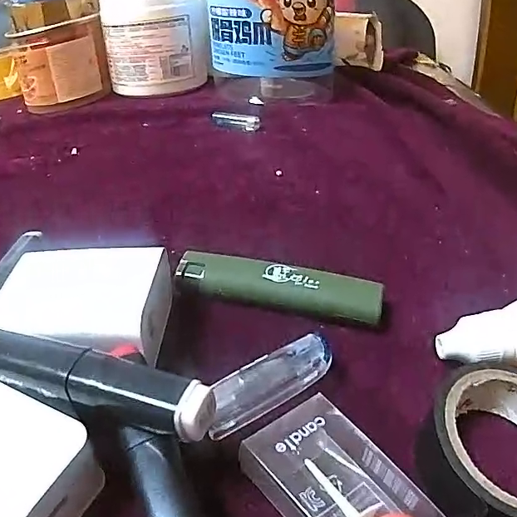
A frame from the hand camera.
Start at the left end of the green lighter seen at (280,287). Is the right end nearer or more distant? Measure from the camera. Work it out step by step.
Ends: right (385,310); left (174,269)
Axis, left to right (right, down, forward): x=0.97, y=0.16, z=-0.20
Result: Nearer.
